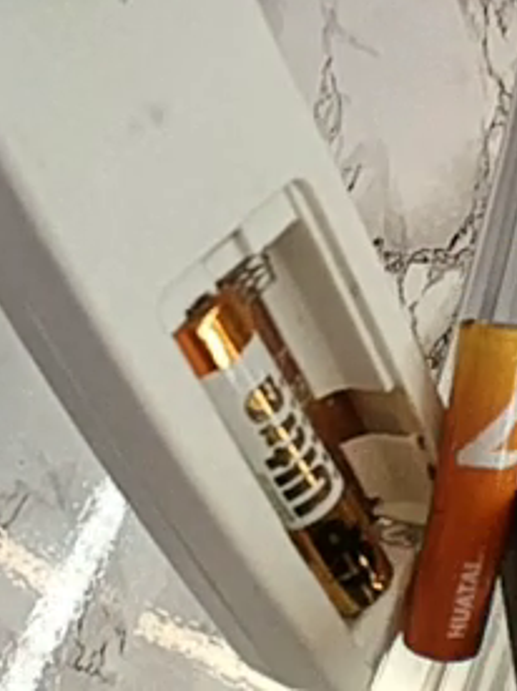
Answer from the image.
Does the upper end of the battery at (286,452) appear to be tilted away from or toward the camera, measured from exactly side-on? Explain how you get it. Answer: Ends: upper (199,299); lower (374,604)
Axis, lower to upper (right, down, forward): x=-0.43, y=-0.80, z=-0.43
Result: toward
